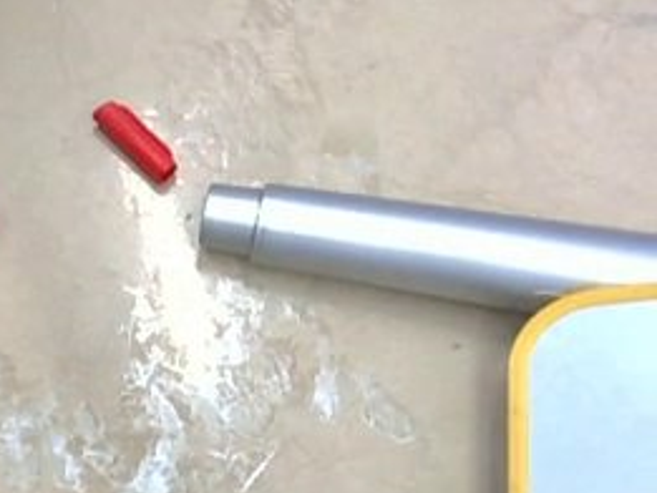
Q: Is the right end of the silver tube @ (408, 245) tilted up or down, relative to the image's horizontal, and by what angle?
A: 8 deg down
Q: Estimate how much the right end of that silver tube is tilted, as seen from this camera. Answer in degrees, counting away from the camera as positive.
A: 4
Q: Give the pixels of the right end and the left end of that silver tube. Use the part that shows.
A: (655, 280) and (201, 216)
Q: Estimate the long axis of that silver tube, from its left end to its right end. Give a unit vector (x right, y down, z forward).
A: (0.98, 0.18, 0.01)
